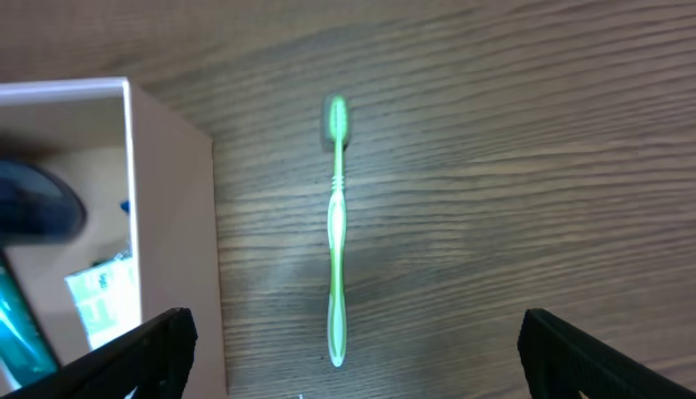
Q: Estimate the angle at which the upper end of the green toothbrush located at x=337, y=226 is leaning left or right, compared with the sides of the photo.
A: 0°
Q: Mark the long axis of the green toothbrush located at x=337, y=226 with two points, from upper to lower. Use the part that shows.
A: x=337, y=94 and x=336, y=366
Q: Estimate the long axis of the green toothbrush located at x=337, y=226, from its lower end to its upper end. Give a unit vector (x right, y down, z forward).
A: (0.00, -1.00, -0.02)
